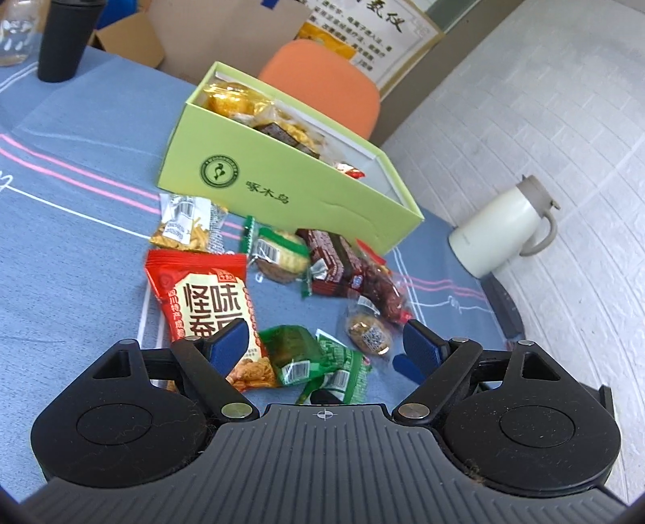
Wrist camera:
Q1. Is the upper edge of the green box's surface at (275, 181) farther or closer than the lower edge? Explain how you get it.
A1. Normal (right, down, forward): x=0.17, y=0.75, z=-0.64
Result: closer

